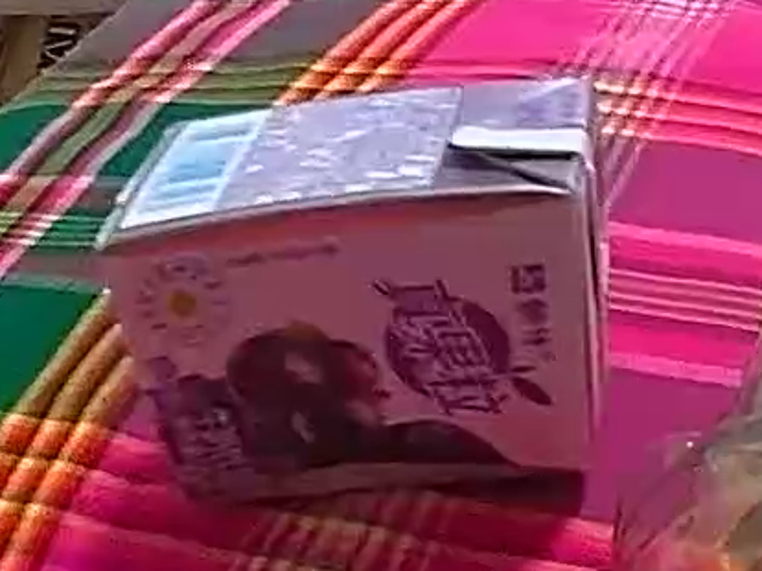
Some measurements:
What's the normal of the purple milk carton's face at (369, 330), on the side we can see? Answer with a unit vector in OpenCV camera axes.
(-0.18, 0.53, -0.83)
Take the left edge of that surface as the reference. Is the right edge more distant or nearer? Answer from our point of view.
nearer
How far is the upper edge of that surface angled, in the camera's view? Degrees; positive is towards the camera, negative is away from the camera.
35
